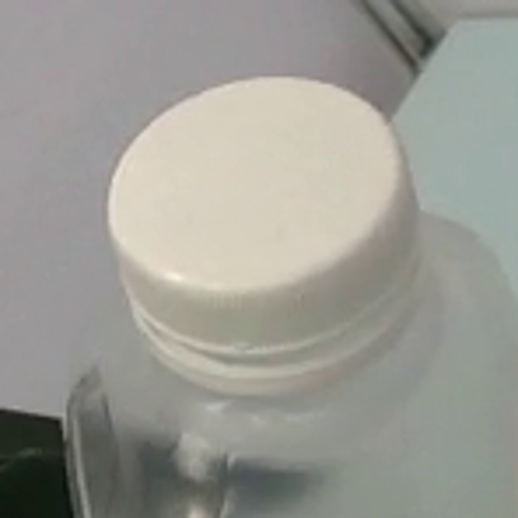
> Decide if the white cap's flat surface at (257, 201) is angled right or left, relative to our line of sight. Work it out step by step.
Normal (right, down, forward): (-0.17, -0.61, -0.77)
Result: Left
